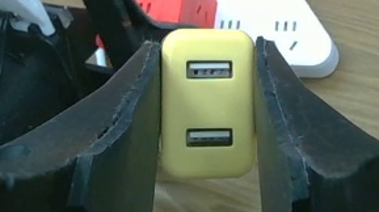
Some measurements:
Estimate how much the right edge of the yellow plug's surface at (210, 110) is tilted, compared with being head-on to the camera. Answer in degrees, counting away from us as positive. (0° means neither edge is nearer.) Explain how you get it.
Normal (right, down, forward): x=0.03, y=0.08, z=-1.00
Result: 4
